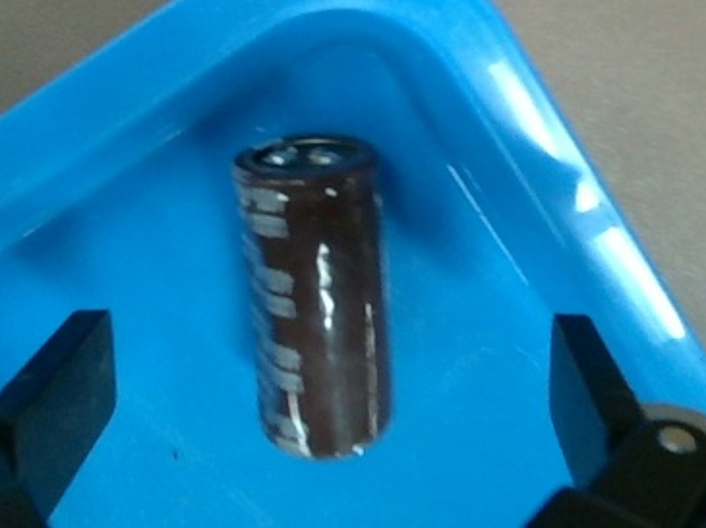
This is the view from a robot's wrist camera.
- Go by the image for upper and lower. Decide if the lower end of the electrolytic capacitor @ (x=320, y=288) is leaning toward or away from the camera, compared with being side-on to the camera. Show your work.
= Ends: lower (x=325, y=459); upper (x=315, y=135)
Axis, upper to lower (right, down, forward): (0.02, 0.90, 0.44)
Result: away from the camera
